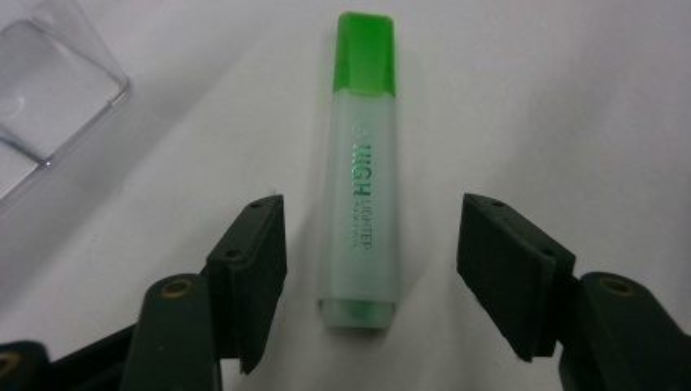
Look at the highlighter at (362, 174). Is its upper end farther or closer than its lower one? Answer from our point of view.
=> Farther.
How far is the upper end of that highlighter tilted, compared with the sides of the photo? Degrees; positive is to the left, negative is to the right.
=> -1
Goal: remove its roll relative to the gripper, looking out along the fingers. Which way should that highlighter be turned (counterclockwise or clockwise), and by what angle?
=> Turn it CCW by 3 deg.
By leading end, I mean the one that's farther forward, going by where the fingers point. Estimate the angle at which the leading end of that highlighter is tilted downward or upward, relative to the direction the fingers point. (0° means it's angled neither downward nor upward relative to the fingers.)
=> Up by 51 deg.
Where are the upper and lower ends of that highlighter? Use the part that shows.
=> (366, 12) and (359, 328)
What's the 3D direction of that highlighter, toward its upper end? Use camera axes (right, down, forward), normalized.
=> [0.04, -0.93, 0.37]
